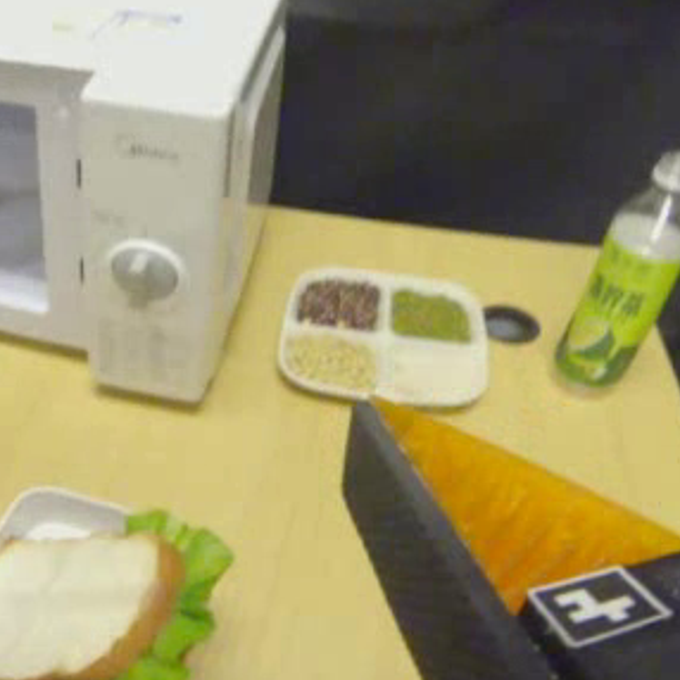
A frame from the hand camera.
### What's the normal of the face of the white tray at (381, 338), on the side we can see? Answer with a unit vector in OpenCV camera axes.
[0.17, -0.75, -0.64]

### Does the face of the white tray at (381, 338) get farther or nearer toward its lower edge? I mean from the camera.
nearer

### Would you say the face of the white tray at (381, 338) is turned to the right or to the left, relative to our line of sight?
right

